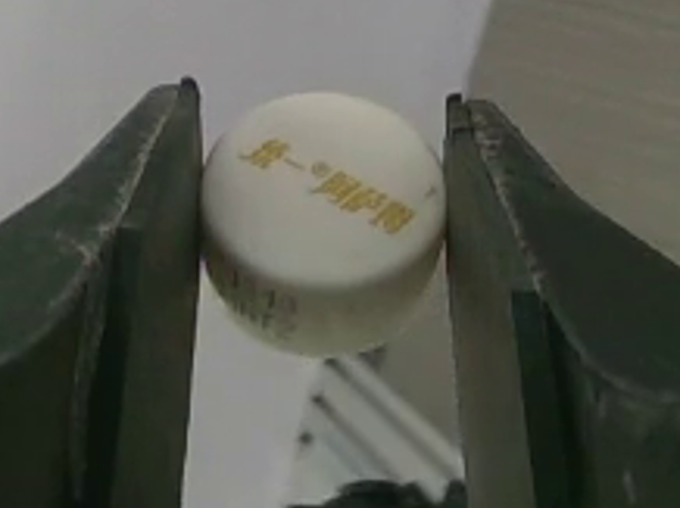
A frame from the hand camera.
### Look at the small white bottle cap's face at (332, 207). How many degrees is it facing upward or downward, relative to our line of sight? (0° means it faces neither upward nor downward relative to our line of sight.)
34° up.

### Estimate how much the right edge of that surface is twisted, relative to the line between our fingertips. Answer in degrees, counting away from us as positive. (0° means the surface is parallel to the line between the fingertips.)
3

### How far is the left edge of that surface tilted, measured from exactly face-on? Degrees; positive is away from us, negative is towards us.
-3

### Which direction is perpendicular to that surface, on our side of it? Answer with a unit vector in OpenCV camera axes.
x=0.05, y=-0.53, z=-0.84

